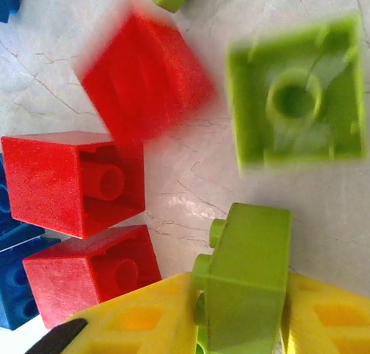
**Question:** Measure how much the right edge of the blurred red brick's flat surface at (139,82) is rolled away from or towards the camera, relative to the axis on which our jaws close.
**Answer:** 24° towards

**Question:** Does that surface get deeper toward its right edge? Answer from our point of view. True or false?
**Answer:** False

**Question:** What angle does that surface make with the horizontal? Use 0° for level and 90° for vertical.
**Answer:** 4°

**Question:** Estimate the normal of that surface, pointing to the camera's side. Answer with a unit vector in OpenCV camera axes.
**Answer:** x=-0.55, y=0.25, z=-0.79

